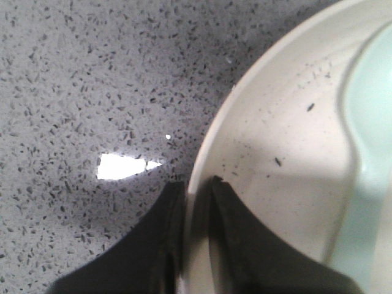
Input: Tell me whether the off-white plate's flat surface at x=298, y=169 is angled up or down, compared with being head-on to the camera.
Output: down
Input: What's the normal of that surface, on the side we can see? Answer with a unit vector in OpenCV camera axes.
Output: (0.00, 0.15, -0.99)
